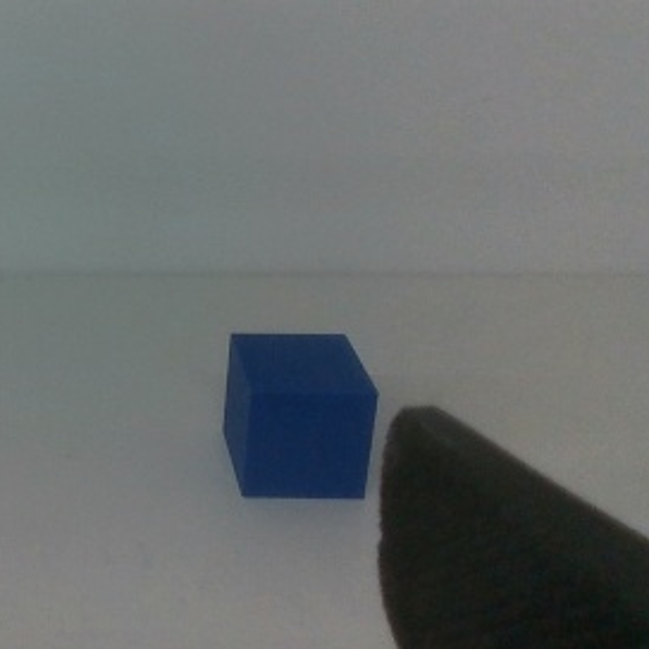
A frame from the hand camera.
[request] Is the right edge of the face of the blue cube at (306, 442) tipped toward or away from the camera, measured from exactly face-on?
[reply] away
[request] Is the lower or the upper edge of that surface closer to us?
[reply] upper
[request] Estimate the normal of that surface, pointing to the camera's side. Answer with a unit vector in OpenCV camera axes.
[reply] [0.19, 0.47, -0.86]
